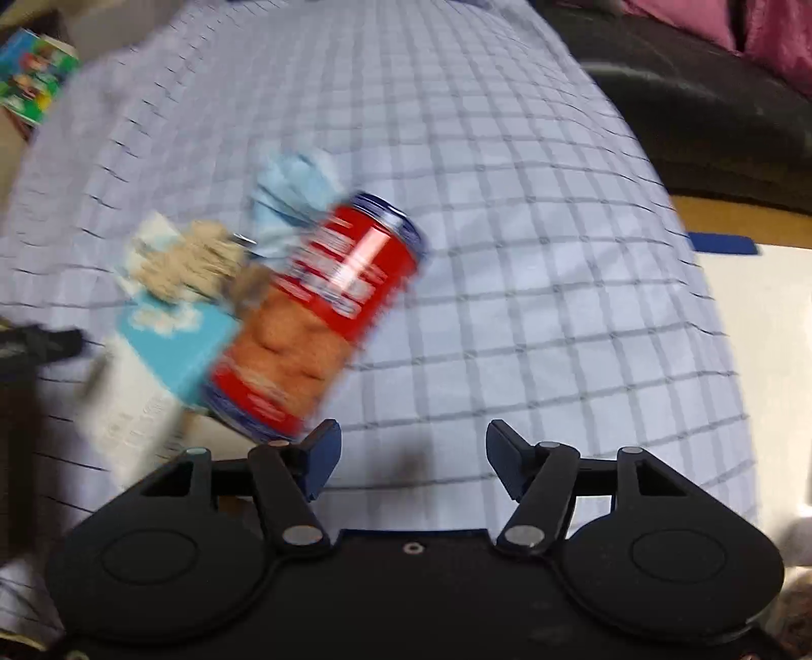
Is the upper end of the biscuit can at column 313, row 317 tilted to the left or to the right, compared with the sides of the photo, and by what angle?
To the right by 33°
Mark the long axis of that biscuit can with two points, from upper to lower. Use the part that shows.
column 391, row 203 and column 243, row 434
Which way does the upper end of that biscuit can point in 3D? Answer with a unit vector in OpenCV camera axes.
(0.51, -0.84, 0.19)
